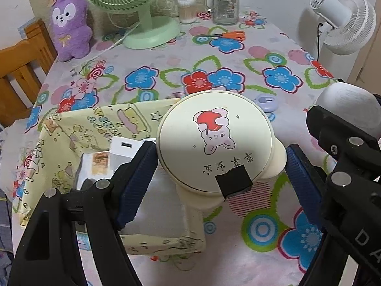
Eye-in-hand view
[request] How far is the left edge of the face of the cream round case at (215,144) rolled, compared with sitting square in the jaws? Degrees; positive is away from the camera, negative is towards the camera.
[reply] -1
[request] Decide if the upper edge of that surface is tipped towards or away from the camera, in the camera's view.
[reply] away from the camera
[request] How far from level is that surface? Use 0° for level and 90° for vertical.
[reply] 7°
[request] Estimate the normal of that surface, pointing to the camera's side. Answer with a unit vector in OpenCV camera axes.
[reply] x=-0.09, y=-0.41, z=-0.91
